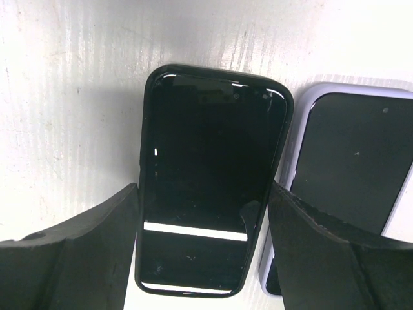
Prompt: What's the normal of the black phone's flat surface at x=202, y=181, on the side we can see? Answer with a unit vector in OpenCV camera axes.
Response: (0.05, 0.37, -0.93)

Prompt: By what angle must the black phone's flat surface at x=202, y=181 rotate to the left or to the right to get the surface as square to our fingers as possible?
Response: Turn it 4 degrees to the left

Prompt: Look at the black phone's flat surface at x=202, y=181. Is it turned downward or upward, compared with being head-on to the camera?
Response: Downward

